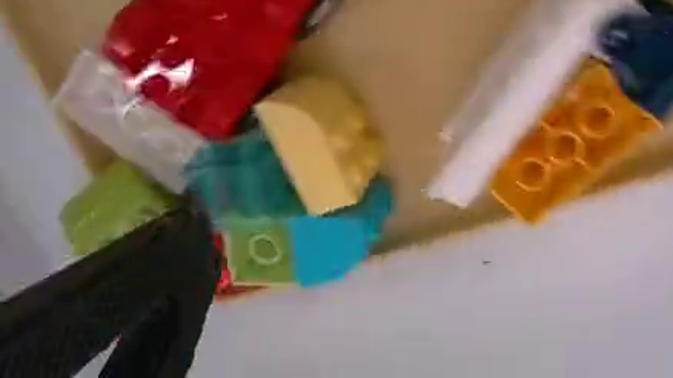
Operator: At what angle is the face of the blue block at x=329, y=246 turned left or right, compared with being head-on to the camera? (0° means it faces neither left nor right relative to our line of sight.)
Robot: left by 23 deg
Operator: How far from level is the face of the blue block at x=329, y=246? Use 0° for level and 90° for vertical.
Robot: 4 deg
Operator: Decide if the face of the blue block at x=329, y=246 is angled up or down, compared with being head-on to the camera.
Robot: down
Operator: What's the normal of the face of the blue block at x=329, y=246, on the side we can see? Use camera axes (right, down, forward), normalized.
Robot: (-0.34, 0.42, -0.84)
